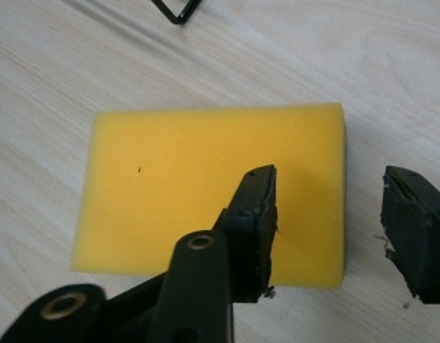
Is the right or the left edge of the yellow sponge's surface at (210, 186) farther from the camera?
Left.

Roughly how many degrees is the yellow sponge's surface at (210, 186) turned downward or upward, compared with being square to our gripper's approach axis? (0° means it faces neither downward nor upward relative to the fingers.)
Up by 25°.

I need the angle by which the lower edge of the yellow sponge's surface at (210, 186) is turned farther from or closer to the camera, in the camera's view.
Closer by 5°.

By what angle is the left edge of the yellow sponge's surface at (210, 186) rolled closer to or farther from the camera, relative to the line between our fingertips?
Farther by 7°.

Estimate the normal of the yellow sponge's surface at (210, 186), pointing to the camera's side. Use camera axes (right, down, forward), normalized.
(-0.36, -0.12, -0.93)

